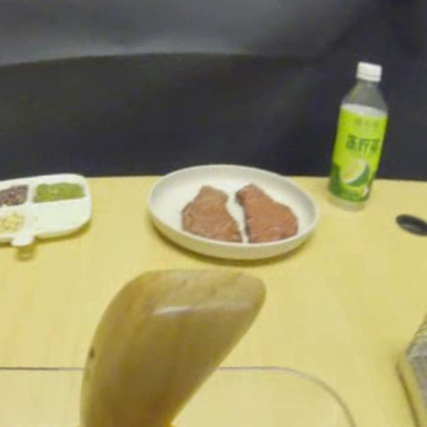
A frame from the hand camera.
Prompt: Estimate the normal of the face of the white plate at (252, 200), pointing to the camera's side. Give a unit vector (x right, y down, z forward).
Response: [0.04, -0.84, -0.53]

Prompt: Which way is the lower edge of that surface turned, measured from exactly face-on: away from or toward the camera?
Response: Toward the camera

